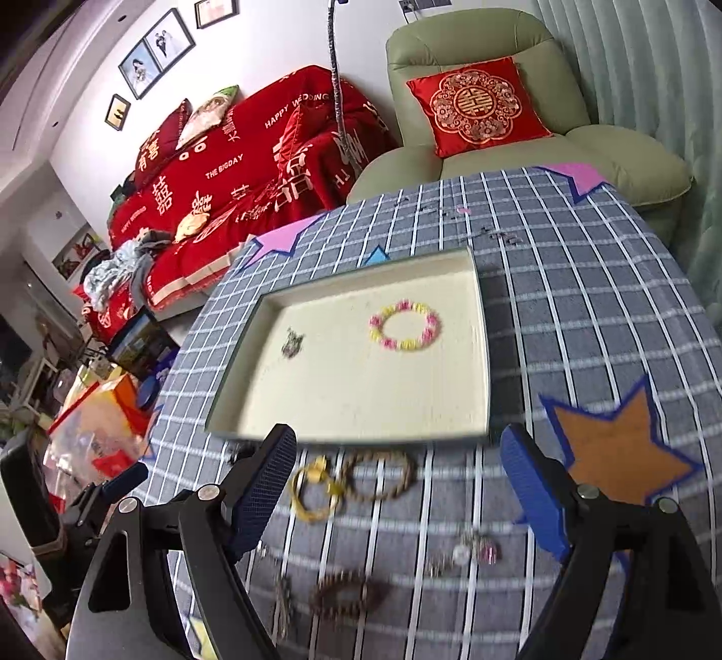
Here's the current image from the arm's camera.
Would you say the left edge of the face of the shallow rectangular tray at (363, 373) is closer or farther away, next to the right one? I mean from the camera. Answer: Farther away
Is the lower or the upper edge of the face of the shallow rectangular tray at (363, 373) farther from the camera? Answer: Upper
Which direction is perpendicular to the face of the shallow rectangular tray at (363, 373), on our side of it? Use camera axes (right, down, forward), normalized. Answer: x=-0.39, y=-0.62, z=-0.68
